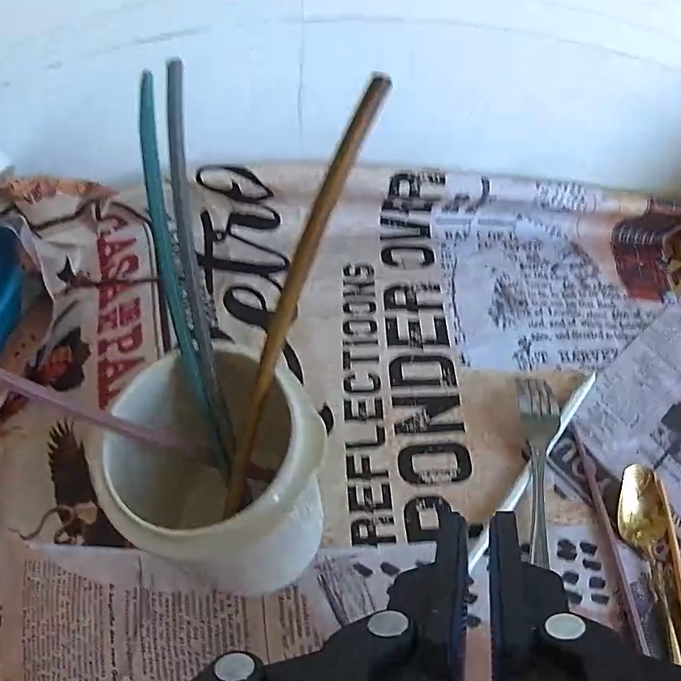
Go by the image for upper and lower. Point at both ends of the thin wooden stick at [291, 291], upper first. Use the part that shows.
[384, 75] and [230, 518]

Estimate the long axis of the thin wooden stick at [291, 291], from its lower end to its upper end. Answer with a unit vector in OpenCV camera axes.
[0.33, -0.91, -0.25]

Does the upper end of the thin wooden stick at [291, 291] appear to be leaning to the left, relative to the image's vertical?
no

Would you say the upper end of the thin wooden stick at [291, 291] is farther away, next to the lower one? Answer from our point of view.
no

